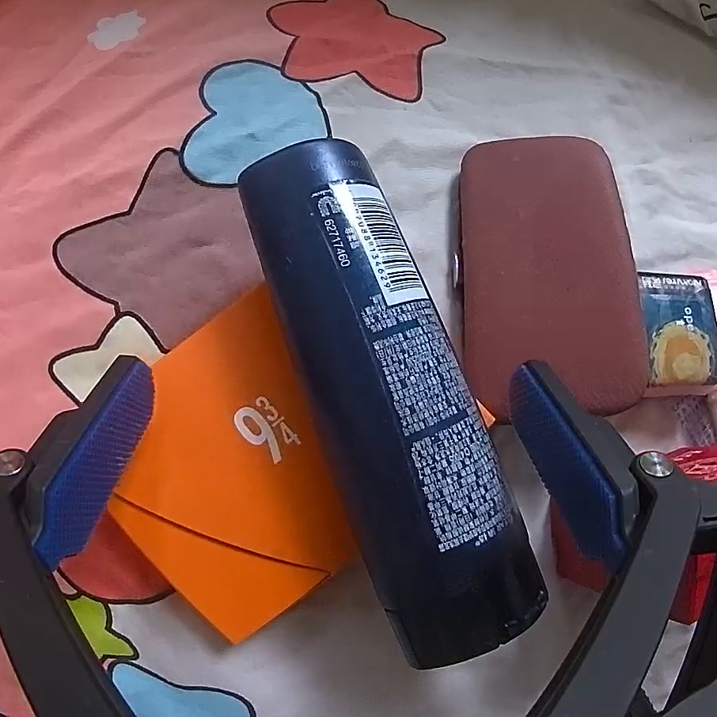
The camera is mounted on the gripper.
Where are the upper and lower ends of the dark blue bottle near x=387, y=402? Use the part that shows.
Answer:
x=287, y=144 and x=487, y=653
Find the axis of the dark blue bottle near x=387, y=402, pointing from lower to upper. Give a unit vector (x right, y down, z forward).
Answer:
x=-0.36, y=-0.93, z=0.10
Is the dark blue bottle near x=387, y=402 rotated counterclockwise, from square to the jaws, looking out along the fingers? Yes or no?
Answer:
yes
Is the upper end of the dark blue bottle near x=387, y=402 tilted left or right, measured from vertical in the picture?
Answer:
left
